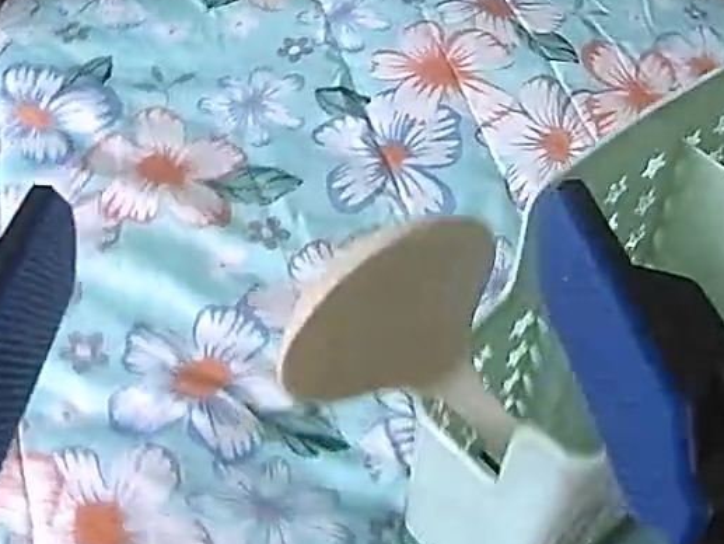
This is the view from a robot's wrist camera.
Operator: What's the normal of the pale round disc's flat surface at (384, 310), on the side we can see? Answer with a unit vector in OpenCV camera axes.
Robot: [0.59, 0.62, -0.52]
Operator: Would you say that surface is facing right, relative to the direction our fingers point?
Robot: yep
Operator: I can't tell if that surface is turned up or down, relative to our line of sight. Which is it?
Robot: down
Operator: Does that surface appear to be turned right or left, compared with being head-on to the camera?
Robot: right
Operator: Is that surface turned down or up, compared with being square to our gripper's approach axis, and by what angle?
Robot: down by 14°
